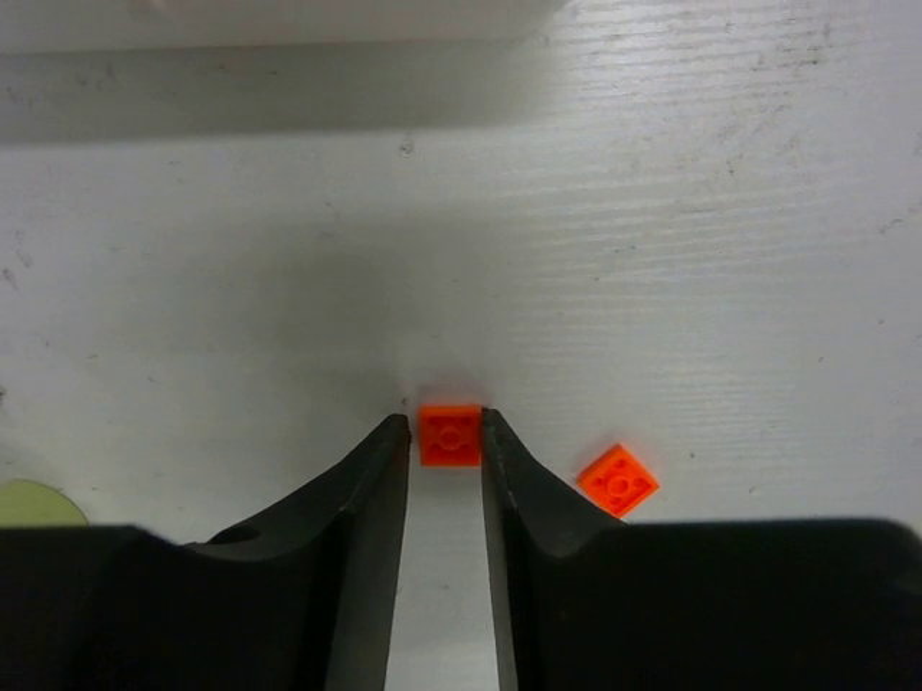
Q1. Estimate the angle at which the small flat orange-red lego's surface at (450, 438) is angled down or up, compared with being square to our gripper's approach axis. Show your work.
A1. Normal (right, down, forward): (-0.06, 0.24, -0.97)
Fingers: (0.00, -0.76, 0.65)
Result: 36° up

